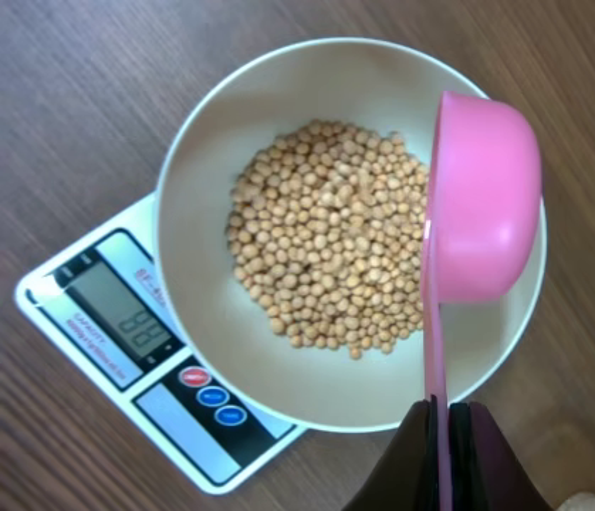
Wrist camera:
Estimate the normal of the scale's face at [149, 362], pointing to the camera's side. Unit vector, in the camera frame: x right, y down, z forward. x=-0.06, y=0.07, z=-1.00
